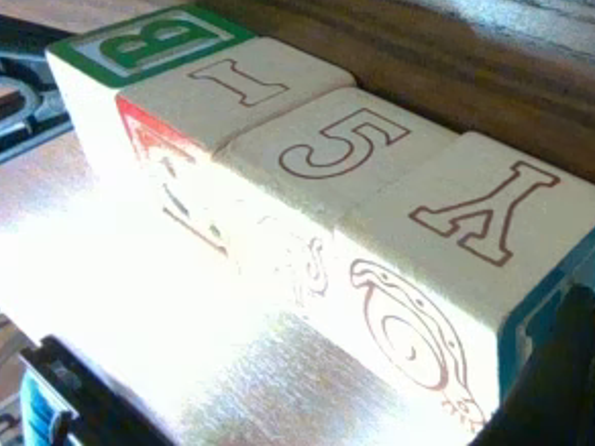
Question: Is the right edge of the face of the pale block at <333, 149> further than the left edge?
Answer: nope

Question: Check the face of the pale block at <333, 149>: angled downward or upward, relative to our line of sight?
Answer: up

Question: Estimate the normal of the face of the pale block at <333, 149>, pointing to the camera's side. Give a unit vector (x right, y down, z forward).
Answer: (-0.19, -0.76, -0.62)

